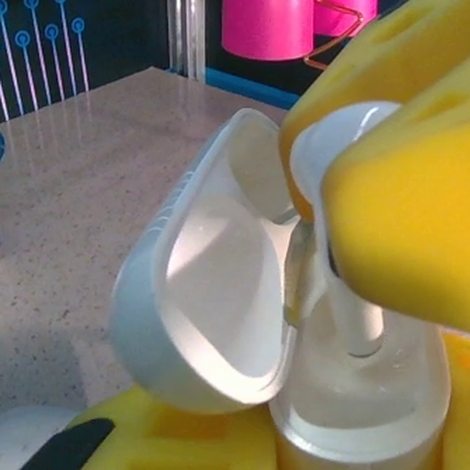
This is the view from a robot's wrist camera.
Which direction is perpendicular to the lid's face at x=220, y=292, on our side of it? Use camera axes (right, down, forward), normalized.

x=0.73, y=-0.53, z=-0.43

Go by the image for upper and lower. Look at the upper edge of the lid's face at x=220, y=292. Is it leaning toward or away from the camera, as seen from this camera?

Away

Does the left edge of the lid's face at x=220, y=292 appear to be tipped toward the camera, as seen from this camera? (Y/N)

Y

